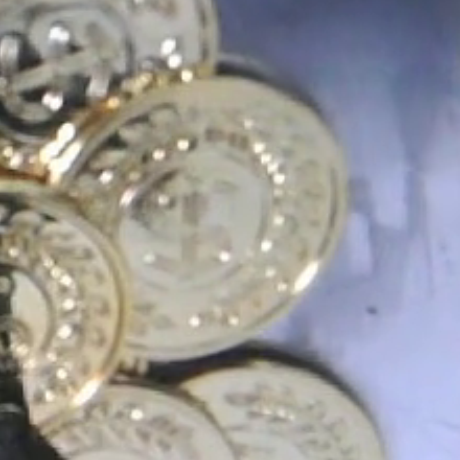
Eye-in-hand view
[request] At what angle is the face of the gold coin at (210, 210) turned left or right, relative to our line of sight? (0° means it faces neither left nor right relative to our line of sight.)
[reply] right by 23°
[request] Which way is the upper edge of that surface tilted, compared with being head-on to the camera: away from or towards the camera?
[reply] towards
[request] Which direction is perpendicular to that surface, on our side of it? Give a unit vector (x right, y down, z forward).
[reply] (0.37, 0.40, -0.84)
